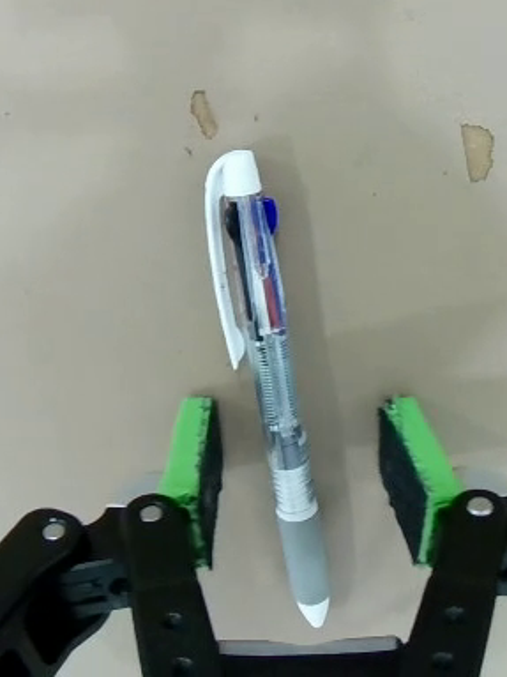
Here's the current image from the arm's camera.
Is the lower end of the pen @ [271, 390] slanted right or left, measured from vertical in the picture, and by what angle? Right by 12 degrees.
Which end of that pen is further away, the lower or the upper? The lower end.
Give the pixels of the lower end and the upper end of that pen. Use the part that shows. [324, 625] and [222, 153]
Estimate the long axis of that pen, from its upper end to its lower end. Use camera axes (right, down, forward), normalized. (0.19, 0.90, 0.40)
